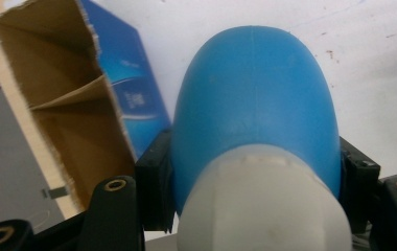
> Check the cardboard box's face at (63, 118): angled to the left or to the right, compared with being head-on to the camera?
Right.
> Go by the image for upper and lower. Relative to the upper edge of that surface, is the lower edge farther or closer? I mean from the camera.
Closer.
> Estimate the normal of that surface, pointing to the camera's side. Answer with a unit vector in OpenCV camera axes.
x=0.92, y=-0.32, z=-0.23
